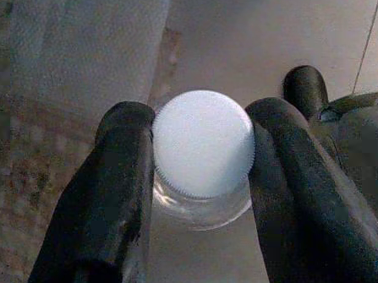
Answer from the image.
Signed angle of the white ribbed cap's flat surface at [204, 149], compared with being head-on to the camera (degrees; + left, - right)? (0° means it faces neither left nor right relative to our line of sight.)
-7
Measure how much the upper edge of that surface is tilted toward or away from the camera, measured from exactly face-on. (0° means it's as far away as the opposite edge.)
Toward the camera by 3 deg
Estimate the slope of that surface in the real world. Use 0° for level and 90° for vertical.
18 deg
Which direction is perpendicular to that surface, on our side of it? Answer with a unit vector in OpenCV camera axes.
[0.08, 0.03, -1.00]
